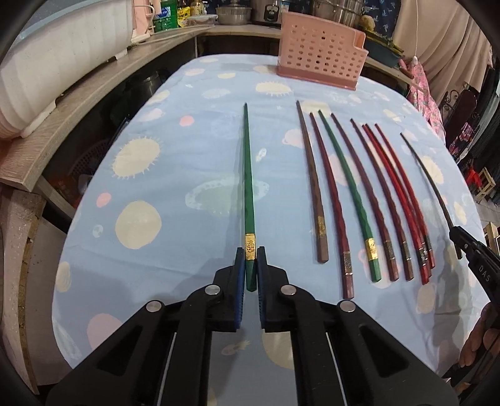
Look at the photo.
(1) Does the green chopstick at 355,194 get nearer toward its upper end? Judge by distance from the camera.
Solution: No
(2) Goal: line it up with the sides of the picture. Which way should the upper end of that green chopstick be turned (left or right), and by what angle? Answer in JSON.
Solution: {"turn": "right", "degrees": 19}
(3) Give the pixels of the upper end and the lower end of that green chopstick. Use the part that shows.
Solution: 319,110 and 377,282
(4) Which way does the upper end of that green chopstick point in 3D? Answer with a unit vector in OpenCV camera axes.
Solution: x=-0.02, y=-0.85, z=0.52
